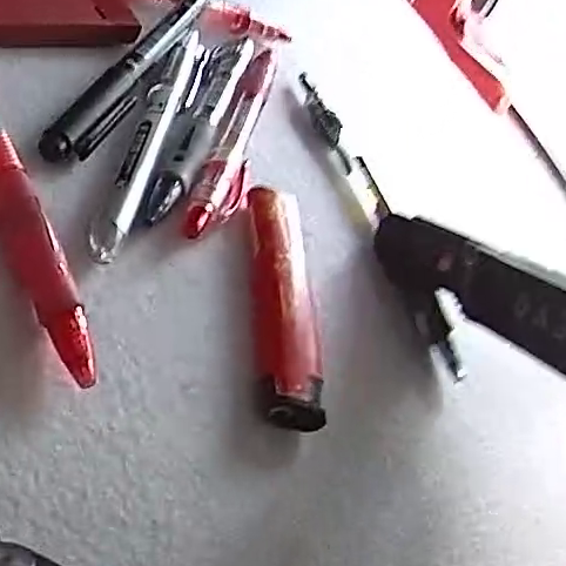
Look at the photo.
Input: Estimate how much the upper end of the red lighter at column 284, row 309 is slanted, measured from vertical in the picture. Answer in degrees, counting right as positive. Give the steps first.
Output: Ends: upper column 267, row 185; lower column 292, row 434
Result: -6
